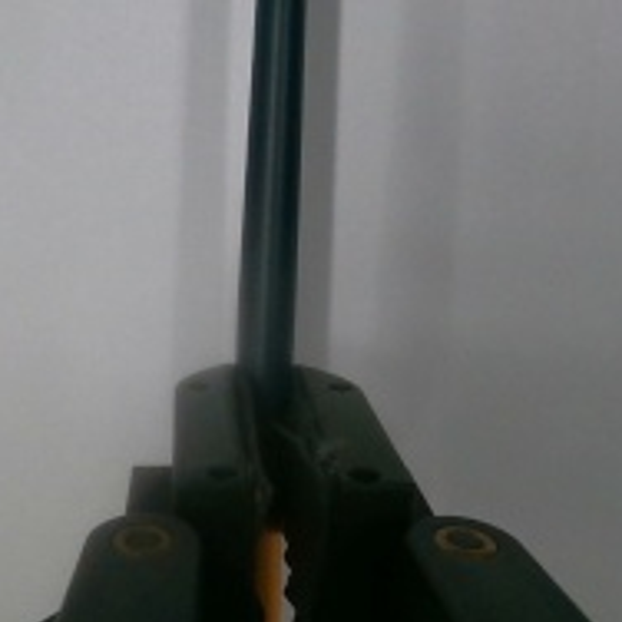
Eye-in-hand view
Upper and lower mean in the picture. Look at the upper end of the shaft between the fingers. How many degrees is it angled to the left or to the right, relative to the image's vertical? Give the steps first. Ends: upper (281, 1); lower (263, 417)
Result: to the right by 2°
